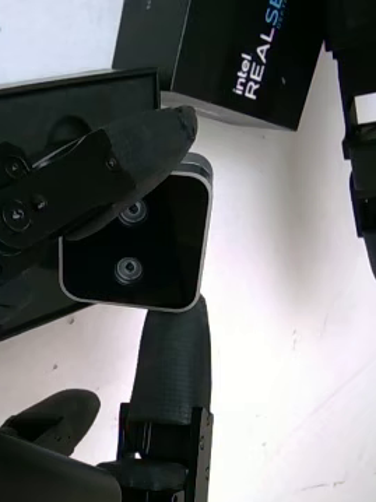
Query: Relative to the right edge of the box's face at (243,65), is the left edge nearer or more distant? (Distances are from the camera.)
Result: Nearer
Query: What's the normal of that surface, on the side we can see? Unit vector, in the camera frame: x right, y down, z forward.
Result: [0.69, 0.25, -0.68]
